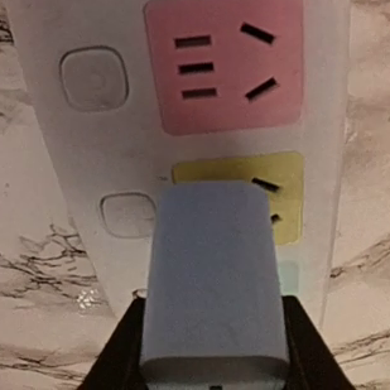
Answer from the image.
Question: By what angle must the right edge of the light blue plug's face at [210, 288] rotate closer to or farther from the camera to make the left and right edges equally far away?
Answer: turn it 1° farther from the camera

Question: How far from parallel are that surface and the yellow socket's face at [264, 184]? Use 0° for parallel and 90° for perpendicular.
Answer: 85°

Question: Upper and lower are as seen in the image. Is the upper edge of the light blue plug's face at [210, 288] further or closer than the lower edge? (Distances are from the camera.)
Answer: further

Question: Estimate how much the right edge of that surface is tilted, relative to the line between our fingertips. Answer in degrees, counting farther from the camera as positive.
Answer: 1

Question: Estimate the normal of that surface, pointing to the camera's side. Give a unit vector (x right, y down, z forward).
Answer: (-0.04, -0.71, -0.71)

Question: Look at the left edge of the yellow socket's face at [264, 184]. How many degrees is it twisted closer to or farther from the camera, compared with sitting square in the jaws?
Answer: 2° closer

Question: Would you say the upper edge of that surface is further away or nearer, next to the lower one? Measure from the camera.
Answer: nearer

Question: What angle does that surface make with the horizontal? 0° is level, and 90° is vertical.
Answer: 1°

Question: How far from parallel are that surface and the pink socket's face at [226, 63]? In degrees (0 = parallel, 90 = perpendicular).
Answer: 1°

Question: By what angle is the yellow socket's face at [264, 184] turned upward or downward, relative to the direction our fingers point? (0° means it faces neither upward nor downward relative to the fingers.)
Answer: 2° down

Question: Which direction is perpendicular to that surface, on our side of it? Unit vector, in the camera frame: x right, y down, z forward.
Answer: (0.00, 0.64, -0.76)

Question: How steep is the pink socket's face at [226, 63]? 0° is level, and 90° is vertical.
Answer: 1°

